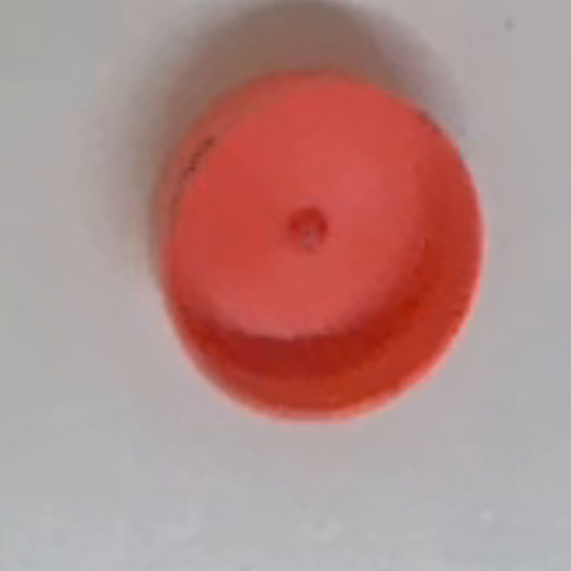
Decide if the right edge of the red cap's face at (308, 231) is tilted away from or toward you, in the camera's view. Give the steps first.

Normal (right, down, forward): x=0.22, y=0.26, z=-0.94
Result: Away

